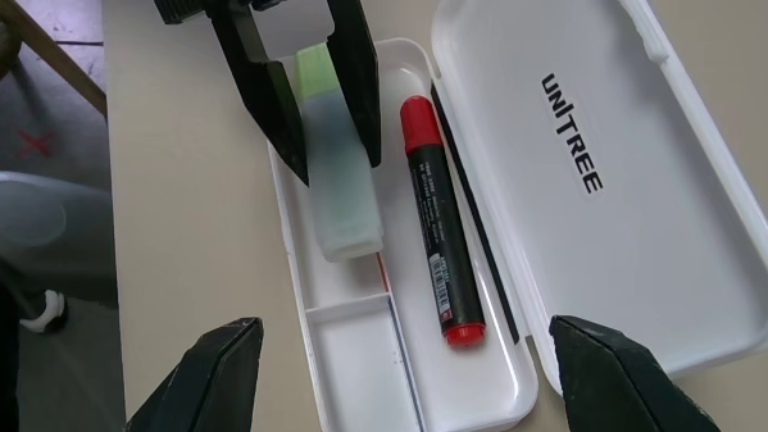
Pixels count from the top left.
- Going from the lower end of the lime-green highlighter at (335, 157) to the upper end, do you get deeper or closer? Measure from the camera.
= Deeper.
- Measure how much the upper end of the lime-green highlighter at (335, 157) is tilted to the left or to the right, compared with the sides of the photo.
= Left by 12 degrees.
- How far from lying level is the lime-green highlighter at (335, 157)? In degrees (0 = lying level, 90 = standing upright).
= 0 degrees.
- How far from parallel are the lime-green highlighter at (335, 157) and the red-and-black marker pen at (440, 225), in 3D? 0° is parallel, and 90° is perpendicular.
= 3 degrees.
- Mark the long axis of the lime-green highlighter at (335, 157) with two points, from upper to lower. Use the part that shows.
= (312, 45) and (357, 257)
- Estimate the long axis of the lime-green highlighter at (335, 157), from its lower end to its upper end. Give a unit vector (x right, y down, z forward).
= x=-0.21, y=-0.86, z=0.47
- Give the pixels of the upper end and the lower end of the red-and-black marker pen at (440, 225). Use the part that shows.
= (412, 97) and (467, 346)
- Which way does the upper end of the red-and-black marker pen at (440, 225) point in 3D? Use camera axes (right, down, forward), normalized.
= x=-0.16, y=-0.86, z=0.48
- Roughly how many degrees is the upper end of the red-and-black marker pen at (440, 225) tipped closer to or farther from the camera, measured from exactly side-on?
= Farther by 28 degrees.
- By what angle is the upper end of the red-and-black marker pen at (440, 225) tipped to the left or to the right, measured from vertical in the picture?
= Left by 12 degrees.
